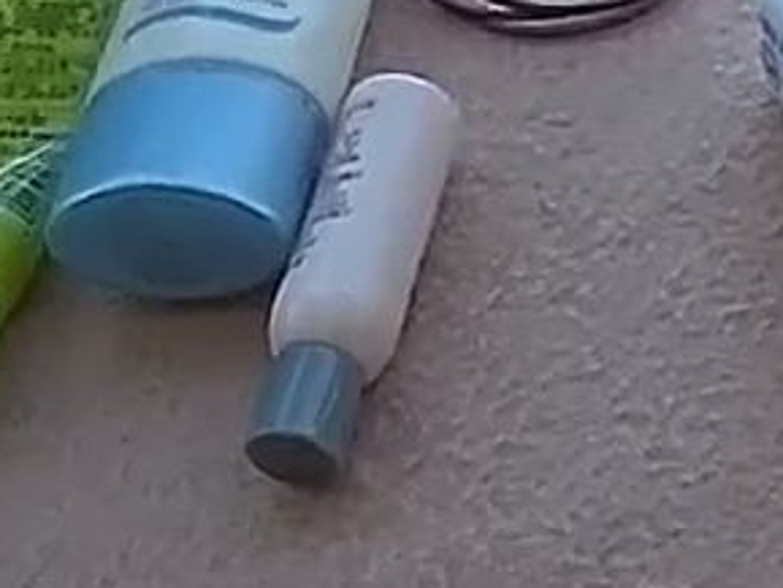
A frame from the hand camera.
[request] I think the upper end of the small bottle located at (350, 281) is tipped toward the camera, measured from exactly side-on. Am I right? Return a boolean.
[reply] False
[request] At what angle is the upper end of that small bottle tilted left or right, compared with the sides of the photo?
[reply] 18 deg right.
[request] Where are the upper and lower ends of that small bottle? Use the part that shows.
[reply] (419, 78) and (286, 485)
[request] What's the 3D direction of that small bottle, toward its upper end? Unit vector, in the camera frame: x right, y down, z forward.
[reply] (0.25, -0.83, 0.50)
